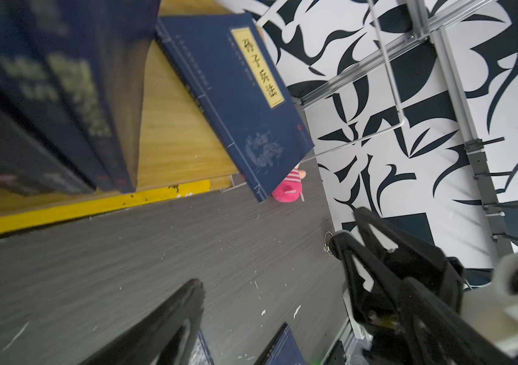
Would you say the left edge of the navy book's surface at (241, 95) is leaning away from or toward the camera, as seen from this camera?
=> Toward.
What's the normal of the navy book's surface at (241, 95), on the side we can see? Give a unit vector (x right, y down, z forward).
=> [0.60, -0.16, -0.78]
